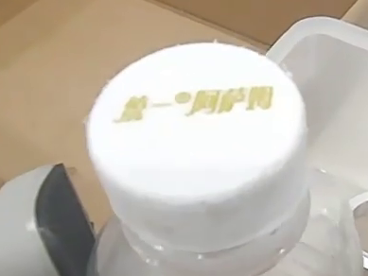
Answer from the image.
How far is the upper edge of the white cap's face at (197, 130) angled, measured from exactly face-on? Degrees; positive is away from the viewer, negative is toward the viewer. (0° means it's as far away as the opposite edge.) 38
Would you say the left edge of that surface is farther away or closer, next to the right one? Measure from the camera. Farther away.
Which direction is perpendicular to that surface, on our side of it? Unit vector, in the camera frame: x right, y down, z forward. x=-0.20, y=-0.59, z=-0.78
